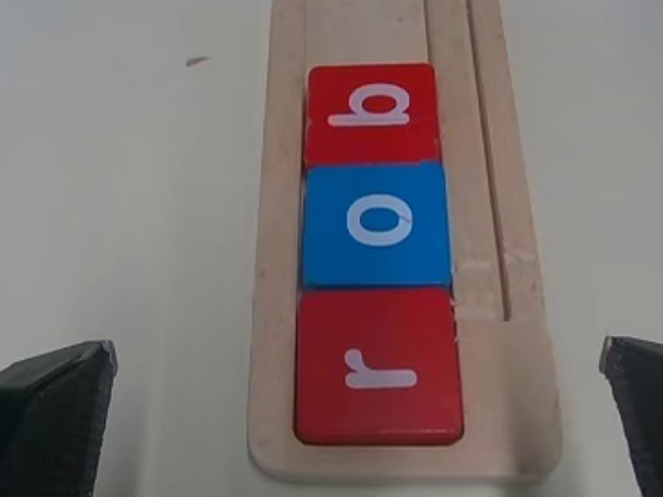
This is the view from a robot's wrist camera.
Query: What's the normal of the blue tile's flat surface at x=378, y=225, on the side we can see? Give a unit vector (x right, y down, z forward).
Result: [-0.05, -0.53, -0.85]
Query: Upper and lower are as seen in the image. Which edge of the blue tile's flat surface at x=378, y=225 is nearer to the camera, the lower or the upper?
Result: Lower.
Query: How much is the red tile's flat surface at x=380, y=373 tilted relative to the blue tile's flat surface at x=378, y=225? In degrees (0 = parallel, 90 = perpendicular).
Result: 1 degree.
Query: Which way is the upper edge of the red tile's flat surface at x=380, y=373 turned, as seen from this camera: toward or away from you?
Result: Away.
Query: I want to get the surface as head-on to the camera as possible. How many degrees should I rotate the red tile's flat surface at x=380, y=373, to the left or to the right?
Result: 0 degrees.
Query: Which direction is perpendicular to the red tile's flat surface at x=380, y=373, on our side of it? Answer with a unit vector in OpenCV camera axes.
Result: [-0.06, -0.51, -0.86]
